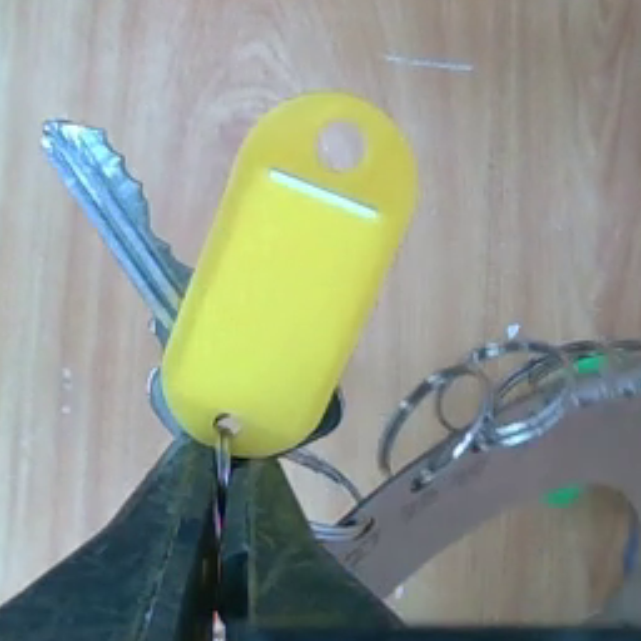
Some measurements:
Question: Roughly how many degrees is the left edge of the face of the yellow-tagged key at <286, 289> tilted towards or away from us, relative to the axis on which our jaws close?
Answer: away by 6°

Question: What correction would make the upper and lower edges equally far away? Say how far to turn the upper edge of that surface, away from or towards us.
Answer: turn it away from us by 16°

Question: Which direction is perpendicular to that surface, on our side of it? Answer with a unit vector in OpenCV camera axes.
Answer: x=-0.07, y=0.30, z=-0.95

